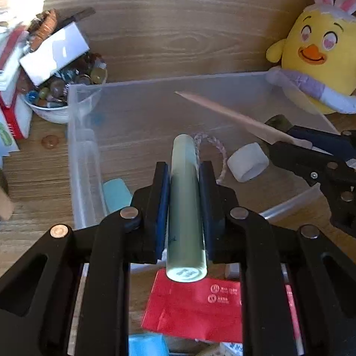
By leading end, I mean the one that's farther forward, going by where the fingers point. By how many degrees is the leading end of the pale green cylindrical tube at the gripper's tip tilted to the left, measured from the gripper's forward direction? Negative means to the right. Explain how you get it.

Ends: upper (184, 134); lower (185, 282)
Axis, lower to upper (right, down, forward): x=0.02, y=-0.71, z=0.70
Fingers: x=0.02, y=-0.53, z=0.85
Result: 0

